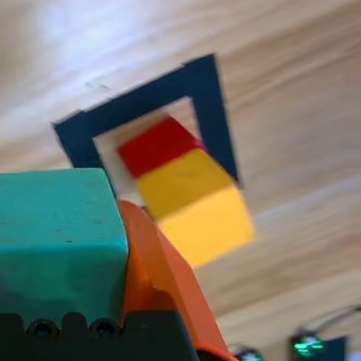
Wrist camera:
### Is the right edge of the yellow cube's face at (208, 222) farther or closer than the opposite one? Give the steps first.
Normal (right, down, forward): (0.38, 0.46, -0.80)
Result: Farther

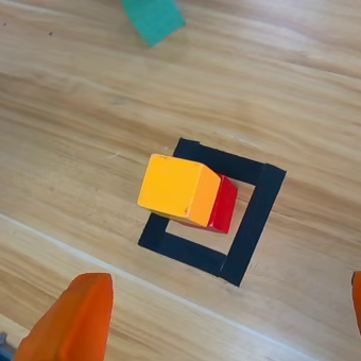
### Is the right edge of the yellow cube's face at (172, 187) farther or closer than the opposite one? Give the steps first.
Normal (right, down, forward): (-0.39, -0.26, -0.88)
Result: Closer

